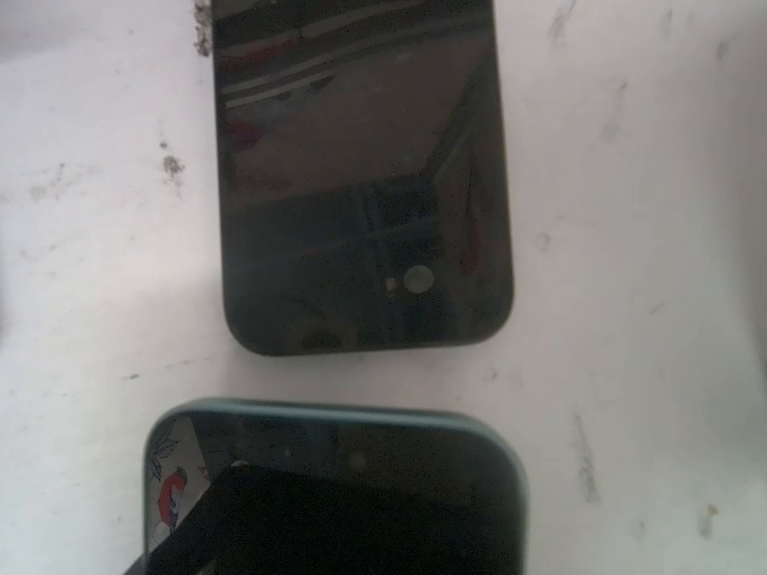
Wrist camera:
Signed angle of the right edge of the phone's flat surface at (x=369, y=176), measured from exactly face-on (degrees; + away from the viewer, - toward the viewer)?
6

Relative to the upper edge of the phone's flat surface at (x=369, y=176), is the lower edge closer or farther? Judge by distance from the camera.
closer

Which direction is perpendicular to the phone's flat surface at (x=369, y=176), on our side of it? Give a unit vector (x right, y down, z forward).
x=0.14, y=-0.16, z=-0.98

